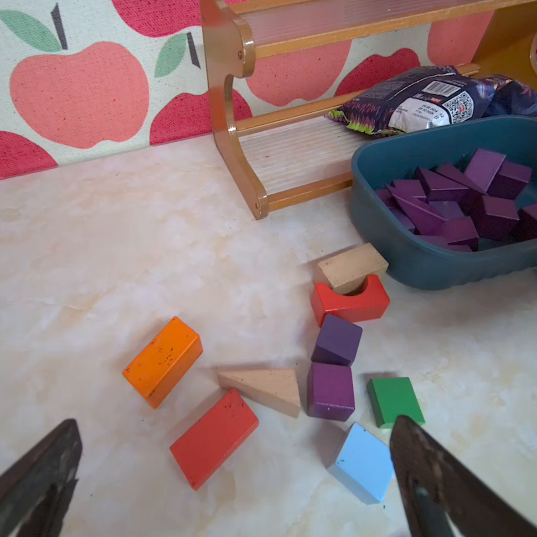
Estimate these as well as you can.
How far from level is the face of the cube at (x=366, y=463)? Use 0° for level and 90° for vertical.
2 degrees
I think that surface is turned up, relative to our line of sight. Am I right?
yes
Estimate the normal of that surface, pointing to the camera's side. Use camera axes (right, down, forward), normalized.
(0.00, -0.59, -0.81)
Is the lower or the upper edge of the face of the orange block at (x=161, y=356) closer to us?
the lower edge
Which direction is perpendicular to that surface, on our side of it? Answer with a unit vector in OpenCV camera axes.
(0.06, -0.60, -0.80)
